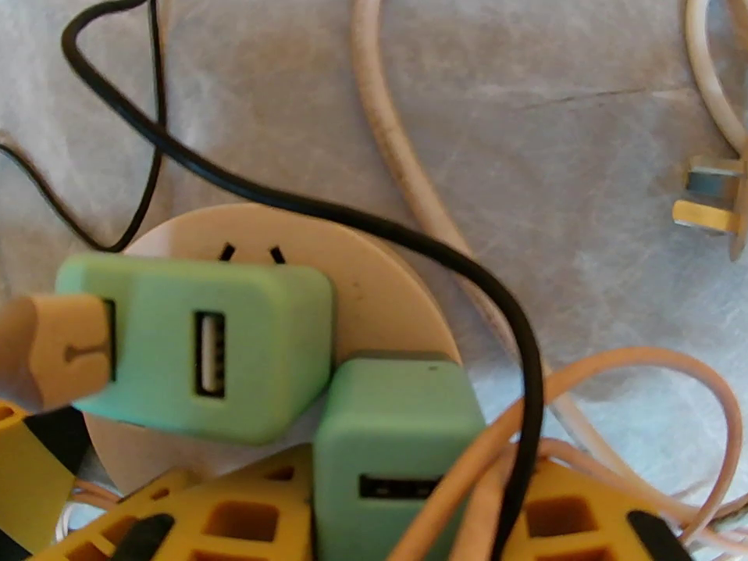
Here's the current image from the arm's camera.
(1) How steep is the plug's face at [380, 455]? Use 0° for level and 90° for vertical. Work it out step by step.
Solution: Normal (right, down, forward): (-0.12, 0.08, -0.99)
Up: (-0.06, 0.08, -0.99)
Result: 3 degrees
